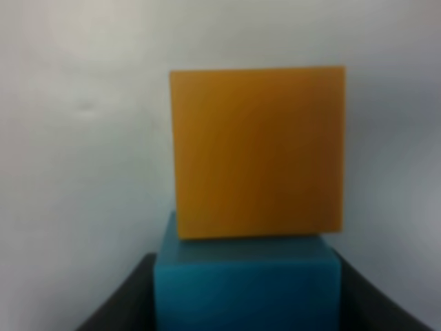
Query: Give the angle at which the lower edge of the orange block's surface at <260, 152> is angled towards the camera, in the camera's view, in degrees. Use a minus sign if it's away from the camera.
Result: -7
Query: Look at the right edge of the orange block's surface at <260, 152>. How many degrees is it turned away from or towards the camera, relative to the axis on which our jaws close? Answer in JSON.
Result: {"direction": "away", "degrees": 6}
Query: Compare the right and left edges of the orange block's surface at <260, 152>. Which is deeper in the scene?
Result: The right edge
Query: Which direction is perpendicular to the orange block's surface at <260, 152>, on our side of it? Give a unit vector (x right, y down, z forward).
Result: (0.10, 0.15, -0.98)
